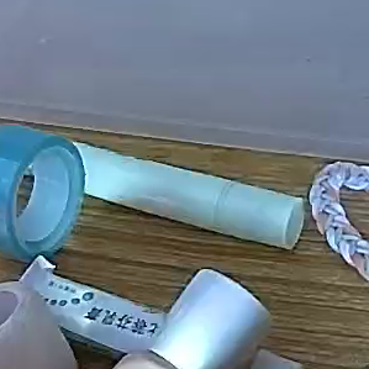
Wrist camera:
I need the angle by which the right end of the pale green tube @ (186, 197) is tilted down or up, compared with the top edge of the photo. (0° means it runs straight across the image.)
down by 15°
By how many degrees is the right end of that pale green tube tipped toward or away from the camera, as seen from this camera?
toward by 26°
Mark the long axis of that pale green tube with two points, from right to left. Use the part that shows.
(304, 227) and (68, 164)
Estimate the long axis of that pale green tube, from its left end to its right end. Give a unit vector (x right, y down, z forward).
(0.87, 0.22, -0.44)
